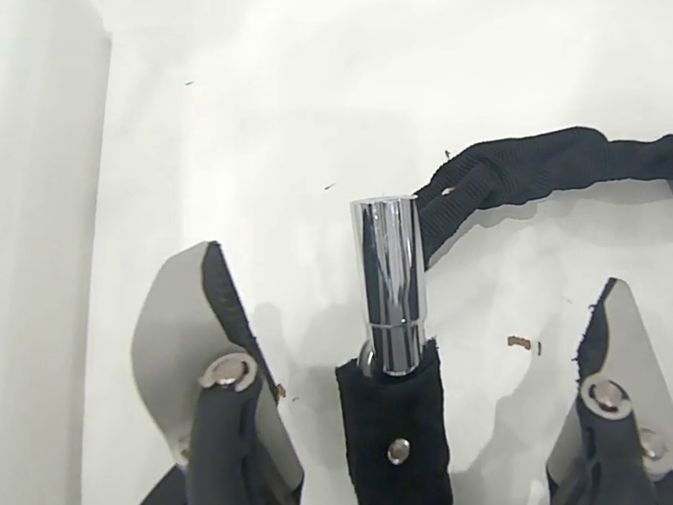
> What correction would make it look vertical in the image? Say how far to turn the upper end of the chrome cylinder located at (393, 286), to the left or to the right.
Turn it 3 deg right
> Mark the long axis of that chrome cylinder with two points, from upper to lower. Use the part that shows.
(388, 197) and (397, 376)
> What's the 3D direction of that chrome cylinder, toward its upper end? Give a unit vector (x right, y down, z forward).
[-0.06, -1.00, -0.05]
